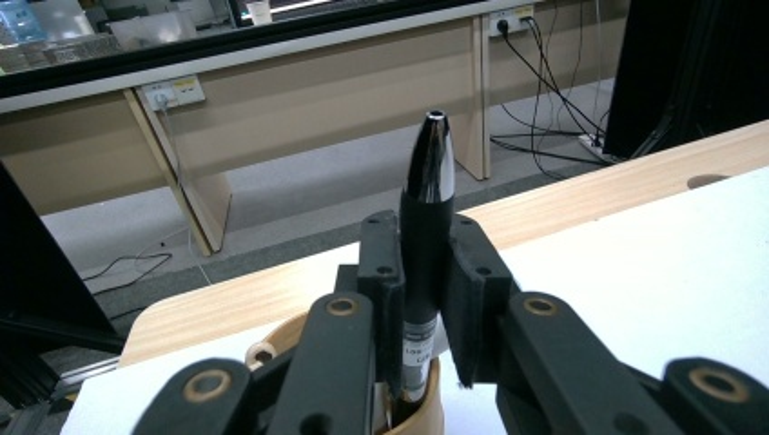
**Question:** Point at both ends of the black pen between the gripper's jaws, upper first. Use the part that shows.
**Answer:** (x=437, y=111) and (x=413, y=404)

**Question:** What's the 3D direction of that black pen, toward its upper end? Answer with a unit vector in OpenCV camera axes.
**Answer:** (0.03, -0.93, -0.38)

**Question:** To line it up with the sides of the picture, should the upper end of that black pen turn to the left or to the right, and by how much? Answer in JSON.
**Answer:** {"turn": "left", "degrees": 5}

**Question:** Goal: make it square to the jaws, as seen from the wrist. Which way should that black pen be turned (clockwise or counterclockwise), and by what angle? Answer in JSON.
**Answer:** {"turn": "CCW", "degrees": 2}

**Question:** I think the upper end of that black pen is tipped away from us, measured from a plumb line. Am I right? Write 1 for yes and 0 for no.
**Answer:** 1

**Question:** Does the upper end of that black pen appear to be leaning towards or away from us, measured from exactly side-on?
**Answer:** towards

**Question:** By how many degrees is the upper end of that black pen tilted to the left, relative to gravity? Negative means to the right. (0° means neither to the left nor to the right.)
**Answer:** -11

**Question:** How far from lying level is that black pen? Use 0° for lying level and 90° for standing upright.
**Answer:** 75 degrees

